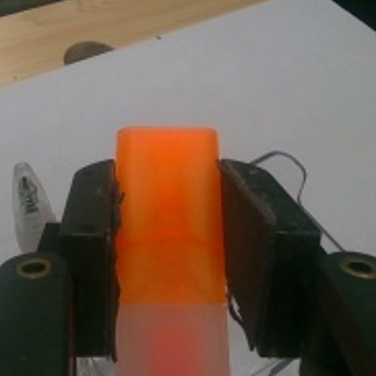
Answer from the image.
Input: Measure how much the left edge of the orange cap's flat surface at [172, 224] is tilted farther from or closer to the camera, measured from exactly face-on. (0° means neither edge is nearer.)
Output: 7 degrees closer
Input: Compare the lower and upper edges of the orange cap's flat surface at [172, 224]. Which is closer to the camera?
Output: Lower
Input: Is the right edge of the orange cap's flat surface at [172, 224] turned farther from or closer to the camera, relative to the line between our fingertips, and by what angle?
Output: 1 degree farther
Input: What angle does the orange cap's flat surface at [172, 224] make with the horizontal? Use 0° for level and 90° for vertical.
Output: 16 degrees
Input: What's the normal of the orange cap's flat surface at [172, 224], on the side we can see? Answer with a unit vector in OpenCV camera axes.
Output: [0.16, -0.35, -0.92]
